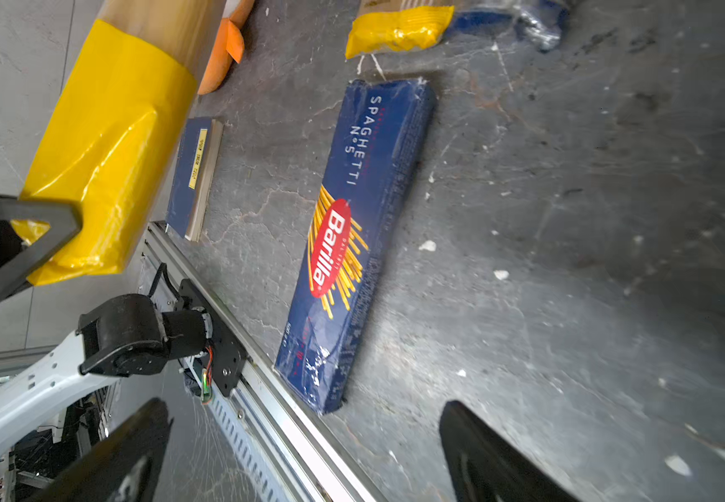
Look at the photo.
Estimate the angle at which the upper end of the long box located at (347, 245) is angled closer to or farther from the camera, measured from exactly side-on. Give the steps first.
Ends: upper (395, 72); lower (301, 406)
Axis, lower to upper (right, down, forward): (0.29, -0.95, -0.08)
Result: 6 degrees closer

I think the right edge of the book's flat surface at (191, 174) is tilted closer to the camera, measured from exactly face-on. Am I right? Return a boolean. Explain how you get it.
Normal (right, down, forward): (-0.53, -0.09, -0.85)
Result: True

